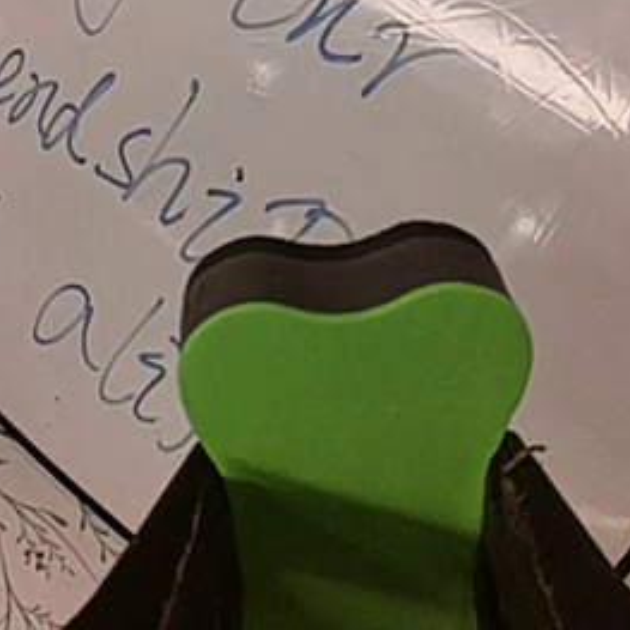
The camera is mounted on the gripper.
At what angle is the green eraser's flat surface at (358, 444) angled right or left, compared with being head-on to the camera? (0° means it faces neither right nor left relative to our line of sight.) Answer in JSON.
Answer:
{"direction": "right", "degrees": 6}
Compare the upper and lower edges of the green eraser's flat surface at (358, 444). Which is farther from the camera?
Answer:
Lower.
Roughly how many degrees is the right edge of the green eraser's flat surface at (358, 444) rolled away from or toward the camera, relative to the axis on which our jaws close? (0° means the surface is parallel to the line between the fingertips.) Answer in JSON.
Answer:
{"direction": "away", "degrees": 4}
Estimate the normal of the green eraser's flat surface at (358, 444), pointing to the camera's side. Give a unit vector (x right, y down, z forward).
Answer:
x=0.03, y=0.43, z=-0.90
